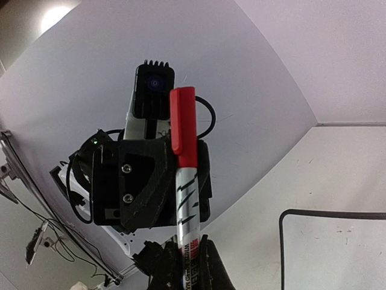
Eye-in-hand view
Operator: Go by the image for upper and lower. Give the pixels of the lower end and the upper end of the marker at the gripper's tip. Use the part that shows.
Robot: x=191, y=289 and x=183, y=87
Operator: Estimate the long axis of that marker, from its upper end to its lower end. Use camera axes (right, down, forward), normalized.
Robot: (0.04, 0.98, -0.21)
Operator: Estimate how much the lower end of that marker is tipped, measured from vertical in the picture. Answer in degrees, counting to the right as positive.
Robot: 2
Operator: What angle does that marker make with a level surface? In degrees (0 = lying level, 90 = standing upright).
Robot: 49°.
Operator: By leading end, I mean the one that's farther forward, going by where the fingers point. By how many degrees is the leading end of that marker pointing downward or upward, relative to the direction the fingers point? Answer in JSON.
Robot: {"direction": "up", "degrees": 51}
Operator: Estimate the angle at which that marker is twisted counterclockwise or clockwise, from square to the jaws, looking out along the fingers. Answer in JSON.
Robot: {"direction": "CCW", "degrees": 2}
